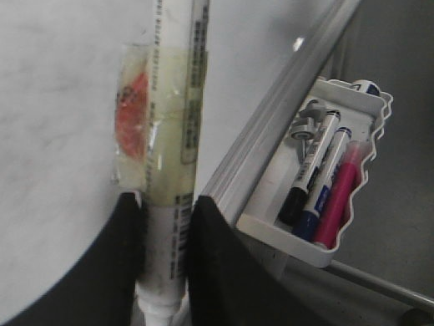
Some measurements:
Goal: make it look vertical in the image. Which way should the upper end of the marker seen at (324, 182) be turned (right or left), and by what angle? Turn it 21° left
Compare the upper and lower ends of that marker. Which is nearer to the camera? Lower
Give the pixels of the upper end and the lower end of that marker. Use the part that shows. (345, 127) and (302, 238)
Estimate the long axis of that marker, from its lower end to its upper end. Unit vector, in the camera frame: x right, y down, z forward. x=0.44, y=-0.68, z=0.59
